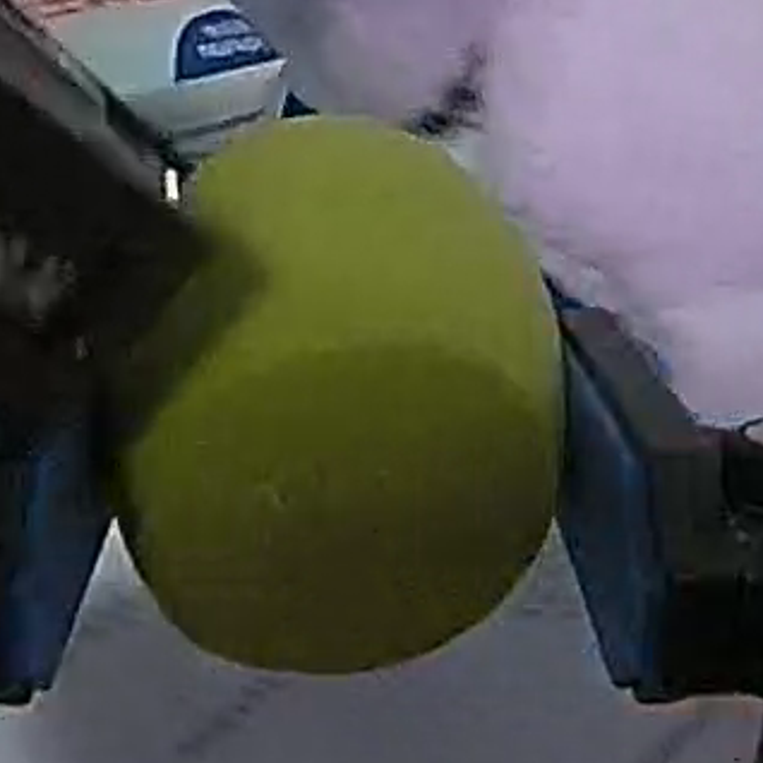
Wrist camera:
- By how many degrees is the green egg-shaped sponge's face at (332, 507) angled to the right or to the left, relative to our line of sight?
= to the right by 8°
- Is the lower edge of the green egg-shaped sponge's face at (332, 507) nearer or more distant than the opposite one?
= more distant
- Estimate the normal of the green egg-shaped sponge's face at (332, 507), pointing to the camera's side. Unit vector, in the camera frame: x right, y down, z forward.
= (0.14, 0.48, -0.87)
